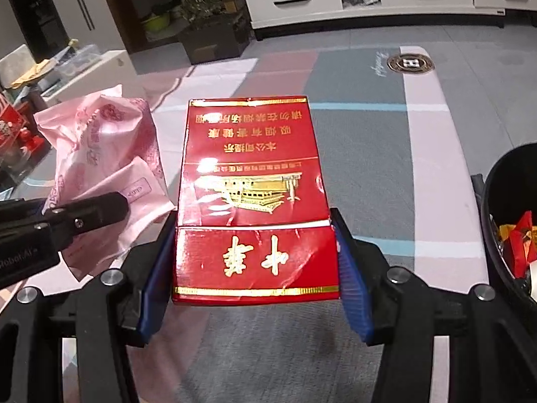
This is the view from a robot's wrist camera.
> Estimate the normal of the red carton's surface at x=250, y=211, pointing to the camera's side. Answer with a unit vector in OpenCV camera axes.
(0.02, -0.43, -0.90)
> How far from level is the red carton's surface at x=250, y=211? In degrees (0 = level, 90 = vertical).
21°.
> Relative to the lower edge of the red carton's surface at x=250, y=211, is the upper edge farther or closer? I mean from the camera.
Farther.
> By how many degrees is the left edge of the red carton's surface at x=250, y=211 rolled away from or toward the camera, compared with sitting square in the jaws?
Away from the camera by 1°.
